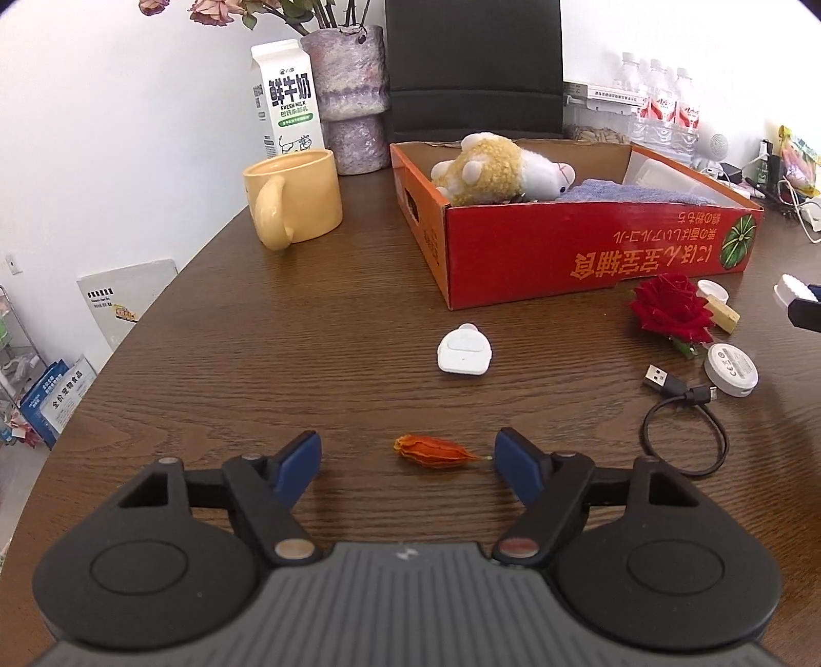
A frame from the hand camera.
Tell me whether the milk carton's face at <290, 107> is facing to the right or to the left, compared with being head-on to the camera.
right
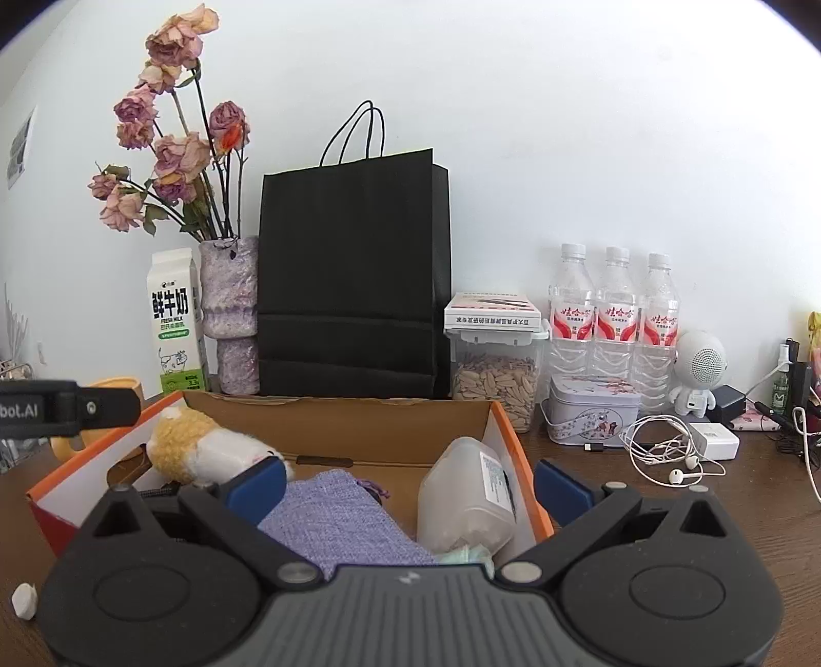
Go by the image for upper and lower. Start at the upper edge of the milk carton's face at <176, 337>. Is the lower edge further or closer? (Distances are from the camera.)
further
